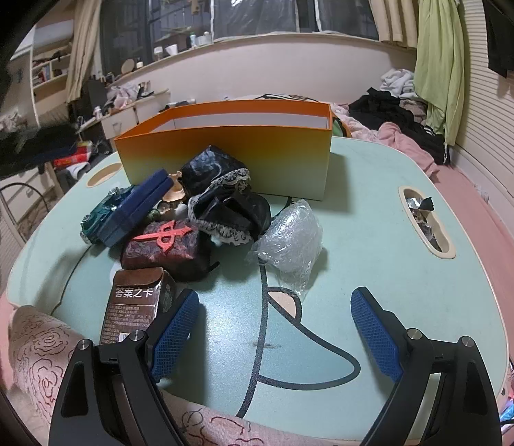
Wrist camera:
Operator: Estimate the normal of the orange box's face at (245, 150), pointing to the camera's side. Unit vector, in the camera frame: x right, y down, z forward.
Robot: [-0.27, 0.67, -0.69]
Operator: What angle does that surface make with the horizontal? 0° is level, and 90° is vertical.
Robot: 89°
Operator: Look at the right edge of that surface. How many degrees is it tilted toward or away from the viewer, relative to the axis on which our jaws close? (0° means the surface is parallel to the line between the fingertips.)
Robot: 12° toward
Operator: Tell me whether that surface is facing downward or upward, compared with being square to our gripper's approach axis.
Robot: Down
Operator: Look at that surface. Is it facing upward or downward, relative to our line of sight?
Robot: Down
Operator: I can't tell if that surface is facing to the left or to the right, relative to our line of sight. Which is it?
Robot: Left
